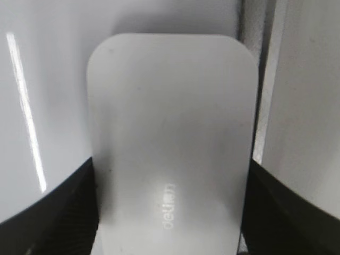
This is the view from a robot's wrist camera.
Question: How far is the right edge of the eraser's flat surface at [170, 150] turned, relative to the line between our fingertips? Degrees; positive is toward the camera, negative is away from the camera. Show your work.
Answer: Normal (right, down, forward): [-0.05, 0.32, -0.95]
Line between the fingertips: [1.00, -0.01, 0.02]
Result: 4

